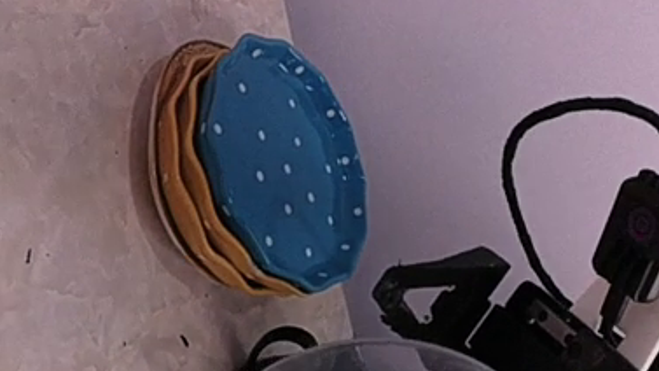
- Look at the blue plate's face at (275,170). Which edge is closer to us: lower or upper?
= lower
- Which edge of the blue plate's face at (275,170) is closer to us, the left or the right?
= left
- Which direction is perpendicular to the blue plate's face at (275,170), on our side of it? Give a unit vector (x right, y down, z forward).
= [0.84, -0.25, -0.47]
